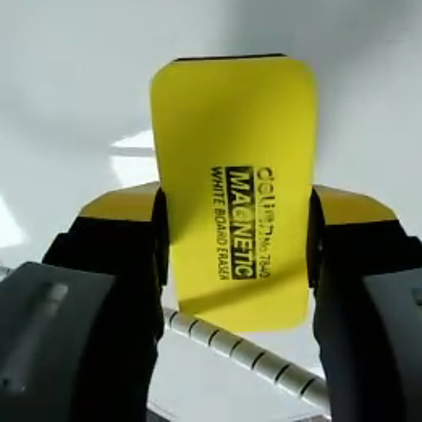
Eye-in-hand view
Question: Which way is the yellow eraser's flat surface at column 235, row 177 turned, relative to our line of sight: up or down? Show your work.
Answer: Normal (right, down, forward): [-0.05, 0.41, -0.91]
Result: down

